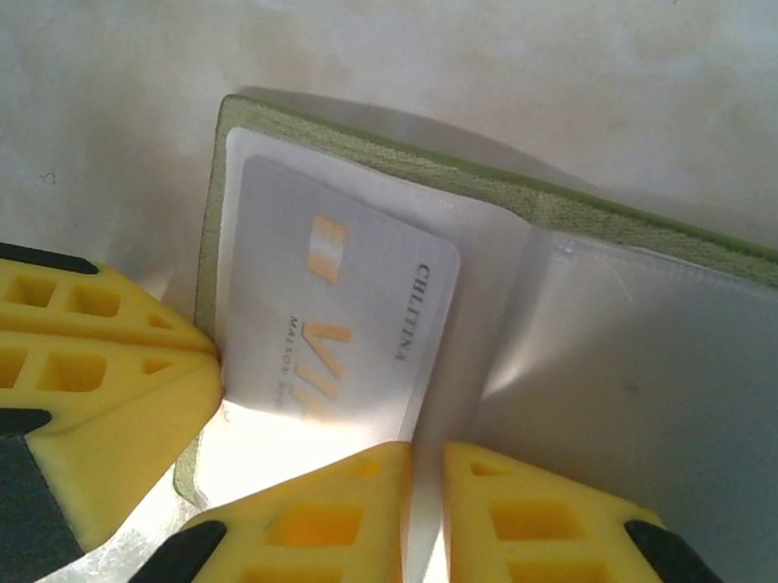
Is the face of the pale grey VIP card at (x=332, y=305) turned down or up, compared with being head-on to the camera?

down

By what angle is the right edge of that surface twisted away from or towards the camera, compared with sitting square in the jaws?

30 deg towards the camera

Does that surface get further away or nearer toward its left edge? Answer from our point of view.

further away

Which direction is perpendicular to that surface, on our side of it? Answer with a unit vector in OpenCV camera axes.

(-0.55, 0.14, -0.82)

